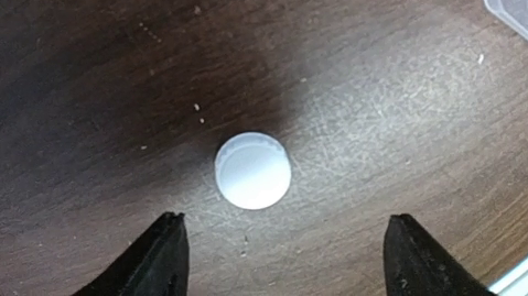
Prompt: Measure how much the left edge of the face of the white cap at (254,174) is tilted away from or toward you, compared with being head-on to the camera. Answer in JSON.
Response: {"direction": "toward", "degrees": 7}

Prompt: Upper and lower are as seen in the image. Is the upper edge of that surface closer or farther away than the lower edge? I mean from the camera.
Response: Closer.

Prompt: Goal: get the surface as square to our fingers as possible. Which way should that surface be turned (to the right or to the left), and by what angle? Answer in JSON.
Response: {"turn": "left", "degrees": 12}

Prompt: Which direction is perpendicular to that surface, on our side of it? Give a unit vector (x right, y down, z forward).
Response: x=0.13, y=0.33, z=-0.94

